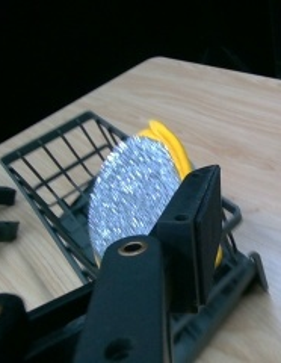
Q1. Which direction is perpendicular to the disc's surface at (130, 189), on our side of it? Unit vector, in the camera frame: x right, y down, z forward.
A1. [-0.81, -0.07, -0.59]

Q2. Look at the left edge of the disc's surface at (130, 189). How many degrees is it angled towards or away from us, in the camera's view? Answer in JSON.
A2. {"direction": "away", "degrees": 55}

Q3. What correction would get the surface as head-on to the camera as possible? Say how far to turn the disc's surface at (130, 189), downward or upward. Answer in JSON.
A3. {"turn": "down", "degrees": 6}

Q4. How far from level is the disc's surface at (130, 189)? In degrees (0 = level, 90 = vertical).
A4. 44°

